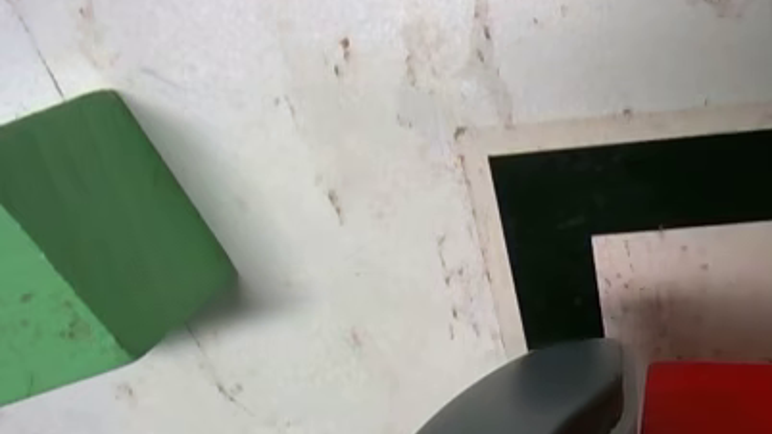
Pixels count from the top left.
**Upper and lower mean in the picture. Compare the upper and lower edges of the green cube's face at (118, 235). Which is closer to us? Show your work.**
Normal (right, down, forward): (0.85, -0.32, -0.41)
Result: the lower edge

